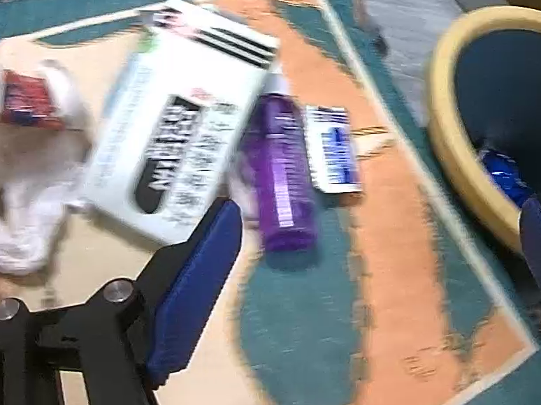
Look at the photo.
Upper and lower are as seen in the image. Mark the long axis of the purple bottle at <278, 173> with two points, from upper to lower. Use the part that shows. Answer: <269, 93> and <290, 252>
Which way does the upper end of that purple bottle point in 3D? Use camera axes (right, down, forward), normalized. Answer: (-0.11, -0.92, 0.39)
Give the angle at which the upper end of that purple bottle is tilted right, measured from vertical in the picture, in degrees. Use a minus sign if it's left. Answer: -7
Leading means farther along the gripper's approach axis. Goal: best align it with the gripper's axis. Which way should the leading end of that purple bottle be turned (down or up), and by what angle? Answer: turn it 39 degrees down
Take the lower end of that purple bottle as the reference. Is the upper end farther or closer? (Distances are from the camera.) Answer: farther
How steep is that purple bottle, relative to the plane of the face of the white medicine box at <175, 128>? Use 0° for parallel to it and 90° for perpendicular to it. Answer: 17 degrees
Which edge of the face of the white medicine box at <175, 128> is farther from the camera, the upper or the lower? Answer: upper
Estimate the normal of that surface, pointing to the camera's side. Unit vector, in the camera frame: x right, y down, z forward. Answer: (0.04, -0.10, -0.99)
